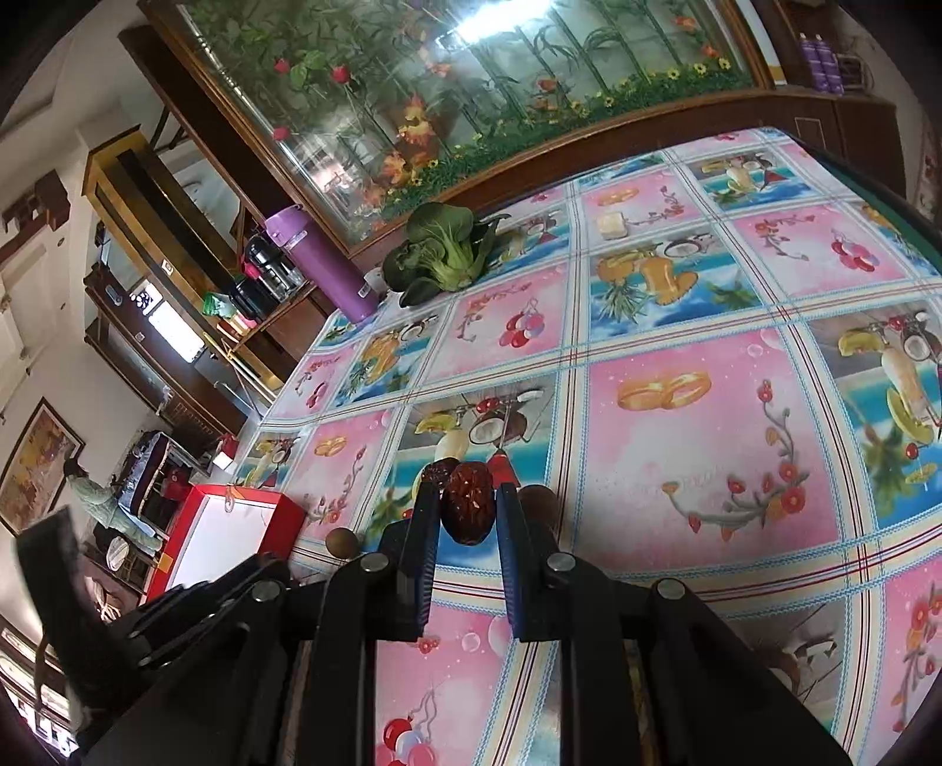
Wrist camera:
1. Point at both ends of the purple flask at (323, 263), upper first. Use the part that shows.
(275, 211) and (371, 315)
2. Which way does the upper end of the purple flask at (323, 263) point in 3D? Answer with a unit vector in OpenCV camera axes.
[-0.55, -0.63, -0.55]
